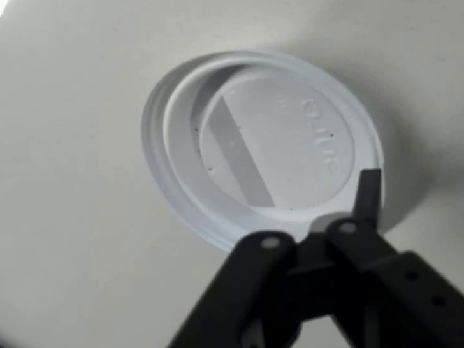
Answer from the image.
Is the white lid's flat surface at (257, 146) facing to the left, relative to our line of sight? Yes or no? Yes.
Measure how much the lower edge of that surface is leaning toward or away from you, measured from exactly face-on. Away by 32 degrees.
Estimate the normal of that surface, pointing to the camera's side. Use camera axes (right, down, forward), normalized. [-0.41, 0.54, -0.74]
